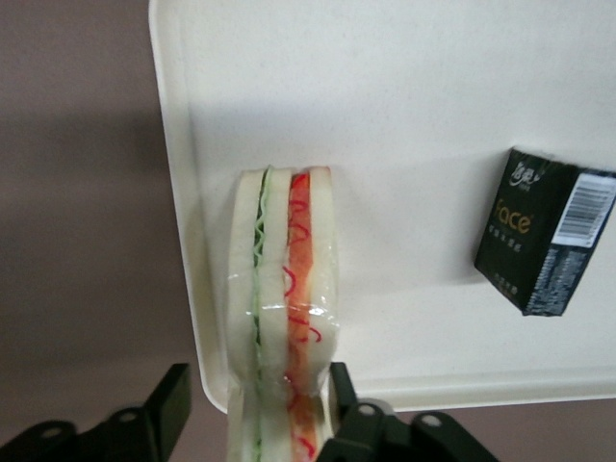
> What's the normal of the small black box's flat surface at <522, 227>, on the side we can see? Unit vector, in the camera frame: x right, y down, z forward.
(-0.99, -0.08, -0.10)
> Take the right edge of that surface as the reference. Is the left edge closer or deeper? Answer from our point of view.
deeper
